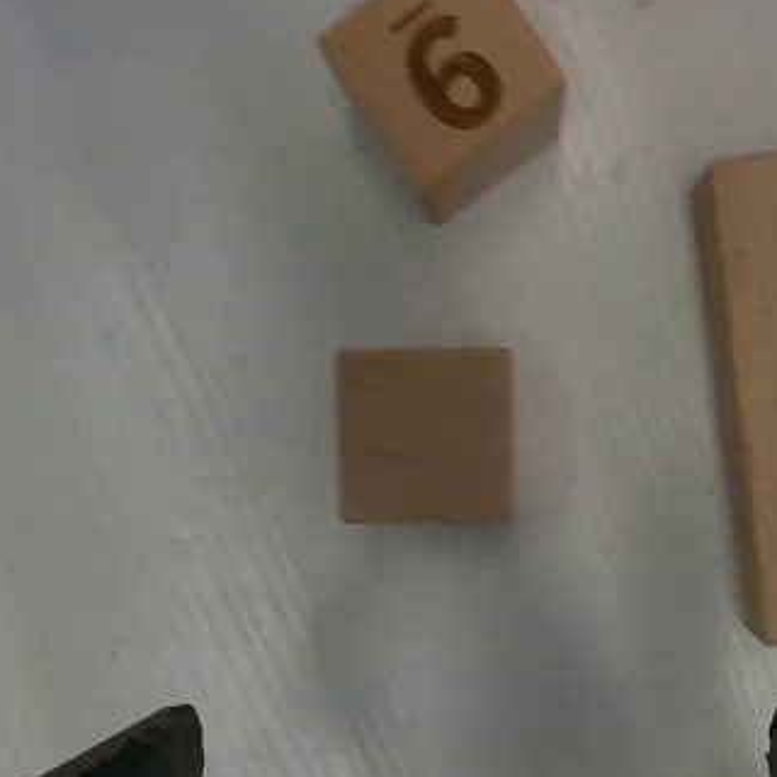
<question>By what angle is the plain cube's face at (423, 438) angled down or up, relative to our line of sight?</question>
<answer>1° up.</answer>
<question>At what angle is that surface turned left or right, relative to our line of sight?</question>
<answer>5° left.</answer>
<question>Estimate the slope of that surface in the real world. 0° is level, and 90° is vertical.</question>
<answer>1°.</answer>
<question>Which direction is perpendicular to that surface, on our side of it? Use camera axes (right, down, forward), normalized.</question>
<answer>(-0.13, -0.06, -0.99)</answer>
